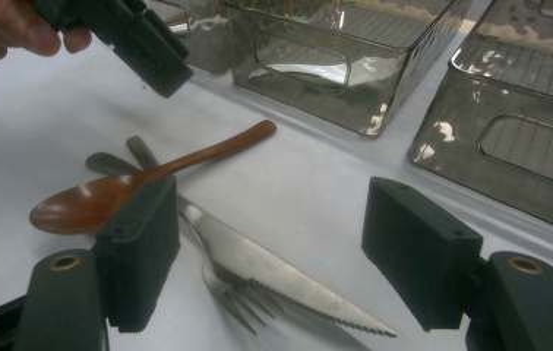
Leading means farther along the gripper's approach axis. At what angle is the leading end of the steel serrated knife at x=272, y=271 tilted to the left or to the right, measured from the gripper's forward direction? to the left by 55 deg
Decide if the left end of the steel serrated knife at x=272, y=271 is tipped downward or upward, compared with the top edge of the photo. upward
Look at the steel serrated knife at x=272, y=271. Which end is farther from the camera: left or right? the left end
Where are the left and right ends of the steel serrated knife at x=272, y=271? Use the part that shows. x=171, y=208 and x=391, y=344
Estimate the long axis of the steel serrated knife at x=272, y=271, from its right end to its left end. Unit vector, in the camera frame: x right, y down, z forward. x=-0.84, y=-0.38, z=0.38
